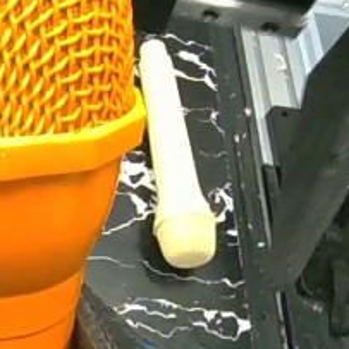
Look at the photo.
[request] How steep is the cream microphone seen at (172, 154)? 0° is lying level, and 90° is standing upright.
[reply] 7 degrees.
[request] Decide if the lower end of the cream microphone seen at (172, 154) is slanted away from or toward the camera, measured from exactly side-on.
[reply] Toward.
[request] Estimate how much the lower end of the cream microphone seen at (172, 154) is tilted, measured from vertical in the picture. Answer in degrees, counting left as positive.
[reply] -10
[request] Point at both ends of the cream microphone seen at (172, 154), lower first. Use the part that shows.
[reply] (192, 267) and (151, 40)
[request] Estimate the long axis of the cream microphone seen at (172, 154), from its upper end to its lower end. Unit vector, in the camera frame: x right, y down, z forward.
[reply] [0.14, 0.77, -0.62]
